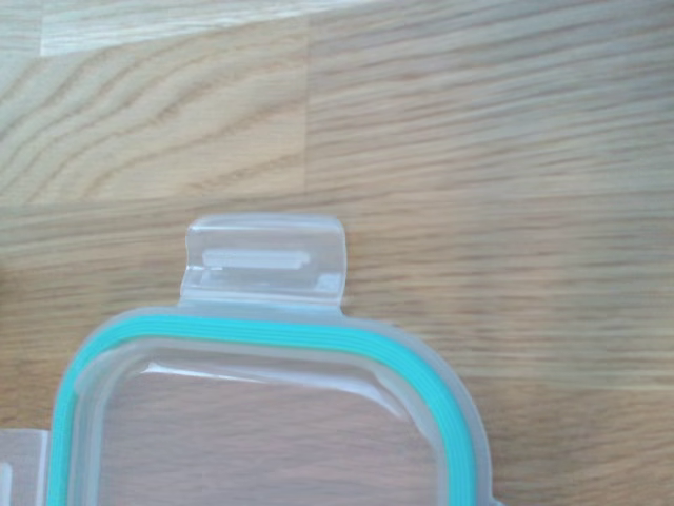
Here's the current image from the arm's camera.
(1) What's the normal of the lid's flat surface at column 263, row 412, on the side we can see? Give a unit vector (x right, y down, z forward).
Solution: x=-0.35, y=-0.07, z=-0.93
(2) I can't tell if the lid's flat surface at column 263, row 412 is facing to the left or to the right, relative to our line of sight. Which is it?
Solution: left
